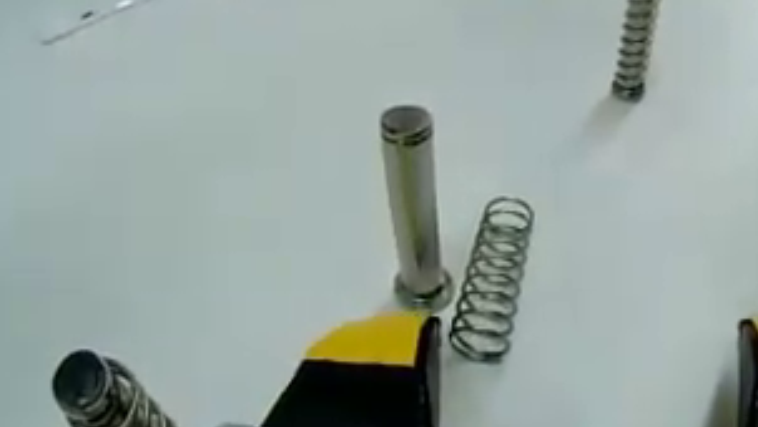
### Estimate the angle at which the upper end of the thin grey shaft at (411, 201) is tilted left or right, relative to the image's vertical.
6 deg left

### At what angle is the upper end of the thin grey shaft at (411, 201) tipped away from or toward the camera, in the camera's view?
44 deg toward the camera

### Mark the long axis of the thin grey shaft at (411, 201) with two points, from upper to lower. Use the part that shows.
(404, 106) and (423, 295)

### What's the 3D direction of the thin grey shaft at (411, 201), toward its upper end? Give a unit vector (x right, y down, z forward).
x=-0.10, y=-0.72, z=-0.69

